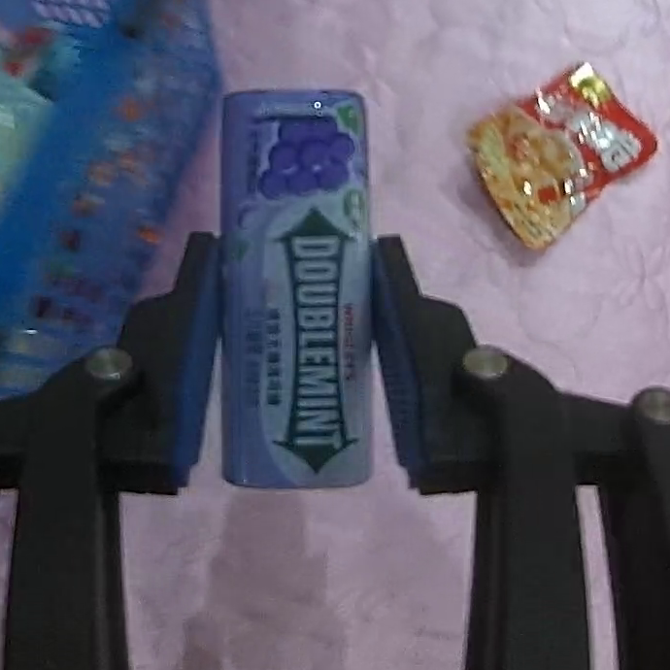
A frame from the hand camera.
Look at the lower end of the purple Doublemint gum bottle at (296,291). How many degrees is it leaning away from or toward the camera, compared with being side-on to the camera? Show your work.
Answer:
Ends: lower (299,490); upper (294,89)
Axis, upper to lower (right, down, forward): (0.02, 0.99, 0.12)
Result: Away by 3°.
